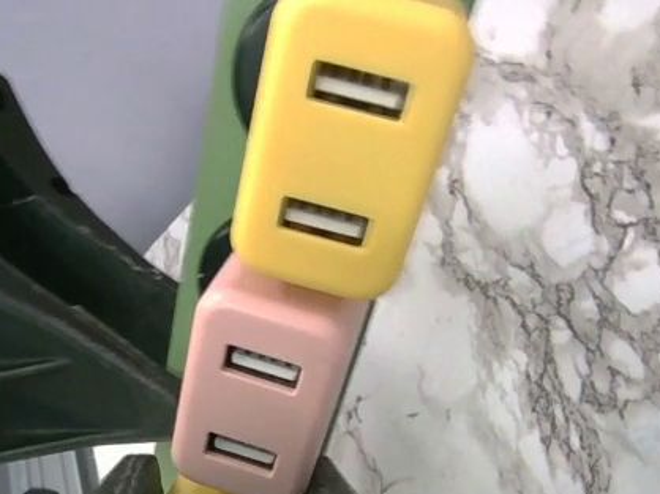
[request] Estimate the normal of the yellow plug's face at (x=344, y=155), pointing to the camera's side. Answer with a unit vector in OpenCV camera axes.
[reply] x=-0.11, y=0.29, z=-0.95
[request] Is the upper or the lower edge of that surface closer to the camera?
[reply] the upper edge
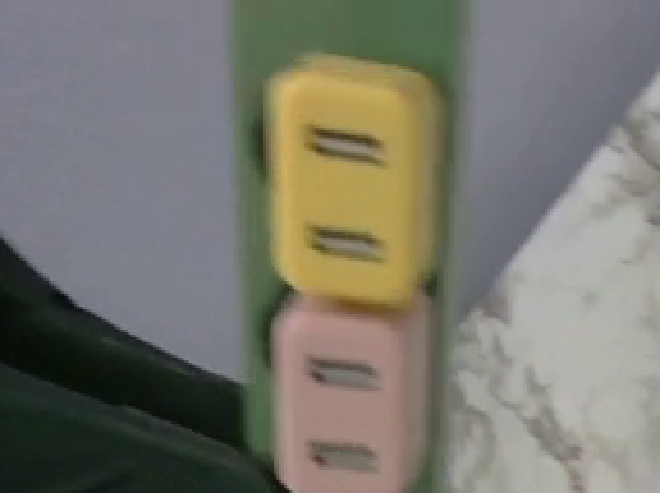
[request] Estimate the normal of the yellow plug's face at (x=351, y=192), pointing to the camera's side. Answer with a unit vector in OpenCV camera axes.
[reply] x=-0.19, y=0.16, z=-0.97
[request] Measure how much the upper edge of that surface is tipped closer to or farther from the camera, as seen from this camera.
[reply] closer to the camera by 7 deg
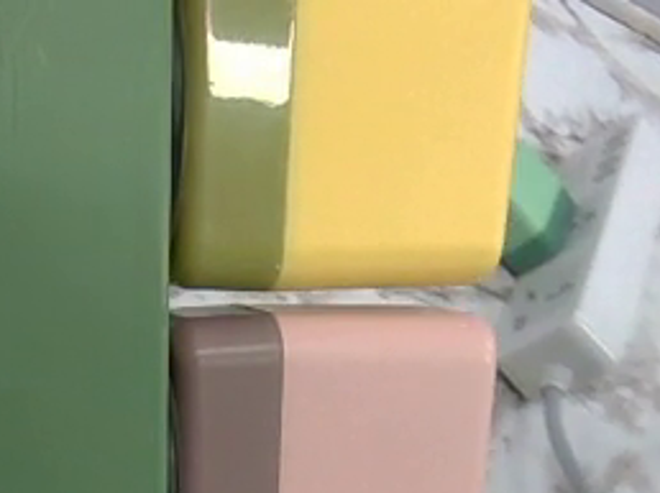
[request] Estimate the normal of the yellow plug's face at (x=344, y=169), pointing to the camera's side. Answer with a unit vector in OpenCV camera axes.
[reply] x=0.41, y=0.05, z=-0.91
